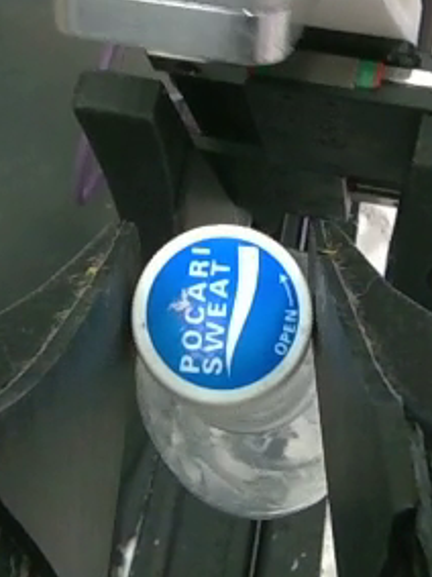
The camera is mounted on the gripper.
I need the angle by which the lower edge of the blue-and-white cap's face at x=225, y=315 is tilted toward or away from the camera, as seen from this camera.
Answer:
15 deg toward
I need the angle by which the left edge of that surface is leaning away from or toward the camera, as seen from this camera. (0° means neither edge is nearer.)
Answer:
5 deg away
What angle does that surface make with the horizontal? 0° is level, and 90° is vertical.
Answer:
19 deg
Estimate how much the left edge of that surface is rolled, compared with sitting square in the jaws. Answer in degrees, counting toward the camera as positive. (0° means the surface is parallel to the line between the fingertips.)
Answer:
-3
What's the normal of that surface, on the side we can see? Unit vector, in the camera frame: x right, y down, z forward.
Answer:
x=-0.10, y=-0.29, z=-0.95
